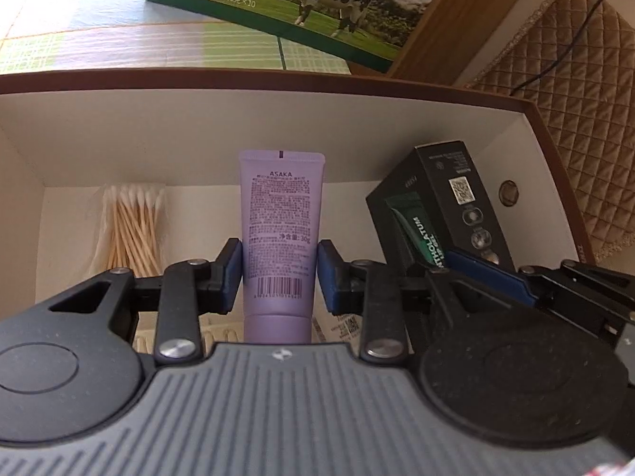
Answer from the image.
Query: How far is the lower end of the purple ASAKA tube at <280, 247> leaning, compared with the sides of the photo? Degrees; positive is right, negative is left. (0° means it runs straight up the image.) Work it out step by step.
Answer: Ends: lower <279, 344>; upper <281, 150>
Result: -1
